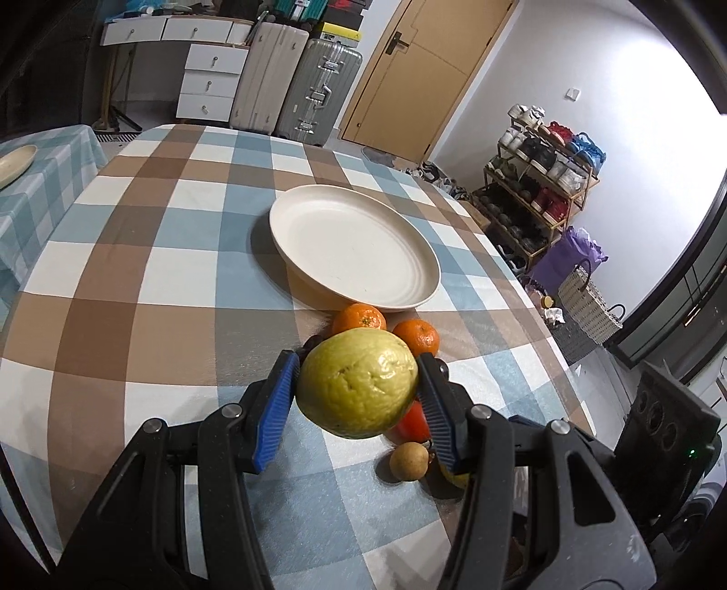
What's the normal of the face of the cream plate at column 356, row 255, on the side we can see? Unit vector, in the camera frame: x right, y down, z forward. [0.41, -0.61, -0.67]
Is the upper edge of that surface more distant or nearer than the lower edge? more distant
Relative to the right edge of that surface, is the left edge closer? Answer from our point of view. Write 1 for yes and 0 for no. 1
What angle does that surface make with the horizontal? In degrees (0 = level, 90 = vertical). 1°
